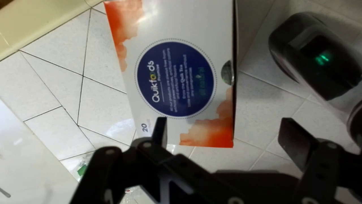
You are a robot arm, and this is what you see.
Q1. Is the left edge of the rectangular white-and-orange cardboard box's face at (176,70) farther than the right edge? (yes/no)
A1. yes

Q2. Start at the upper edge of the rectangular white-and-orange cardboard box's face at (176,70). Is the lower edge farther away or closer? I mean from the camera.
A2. farther away

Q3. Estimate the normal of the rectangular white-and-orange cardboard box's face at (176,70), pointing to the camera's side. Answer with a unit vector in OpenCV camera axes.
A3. x=-0.21, y=0.46, z=-0.86

